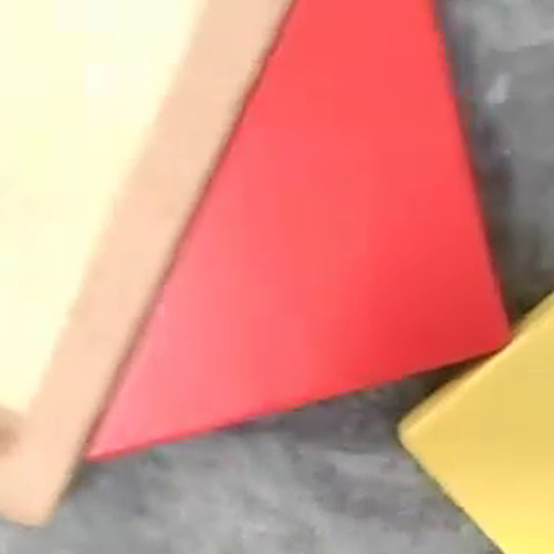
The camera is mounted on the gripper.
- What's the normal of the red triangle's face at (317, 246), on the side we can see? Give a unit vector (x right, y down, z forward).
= [-0.14, 0.16, -0.98]
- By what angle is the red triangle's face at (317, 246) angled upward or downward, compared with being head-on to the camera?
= 7° downward.
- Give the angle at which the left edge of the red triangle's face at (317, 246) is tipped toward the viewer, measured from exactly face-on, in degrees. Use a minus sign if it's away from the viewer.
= -6
